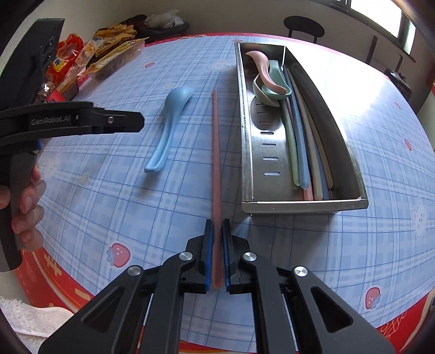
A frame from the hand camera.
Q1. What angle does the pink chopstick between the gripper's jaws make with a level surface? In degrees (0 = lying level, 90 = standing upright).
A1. 2 deg.

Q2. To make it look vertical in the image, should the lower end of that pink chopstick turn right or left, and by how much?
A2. Turn it left by 1 deg.

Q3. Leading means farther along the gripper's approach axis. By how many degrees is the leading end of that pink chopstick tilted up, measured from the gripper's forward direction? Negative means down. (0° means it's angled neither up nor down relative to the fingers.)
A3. 48

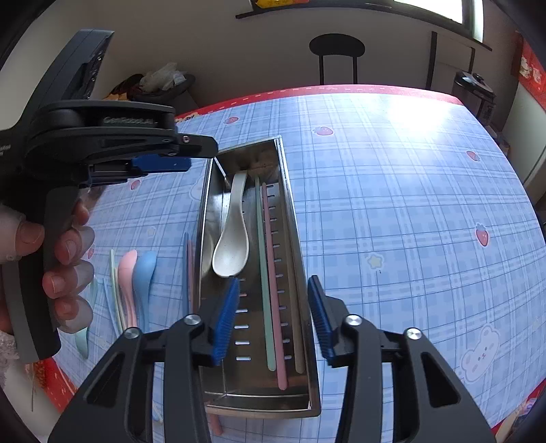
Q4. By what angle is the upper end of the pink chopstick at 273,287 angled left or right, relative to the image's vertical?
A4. Left by 5 deg.

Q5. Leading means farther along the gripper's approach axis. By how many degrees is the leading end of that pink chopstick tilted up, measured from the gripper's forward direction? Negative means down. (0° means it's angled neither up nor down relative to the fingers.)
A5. 43

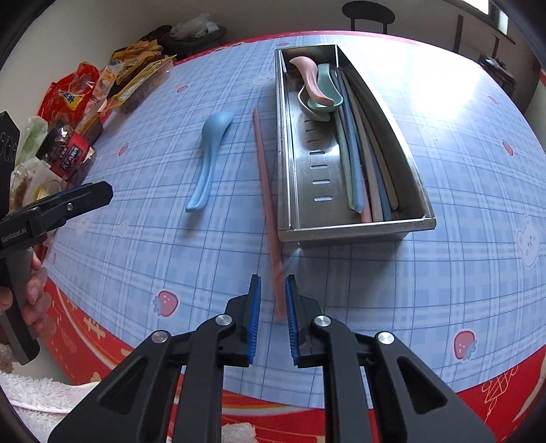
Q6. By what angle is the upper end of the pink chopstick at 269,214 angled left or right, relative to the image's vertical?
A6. Left by 8 deg.

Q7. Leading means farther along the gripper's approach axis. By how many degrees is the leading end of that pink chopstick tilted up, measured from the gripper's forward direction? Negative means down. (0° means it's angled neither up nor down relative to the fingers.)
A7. 52

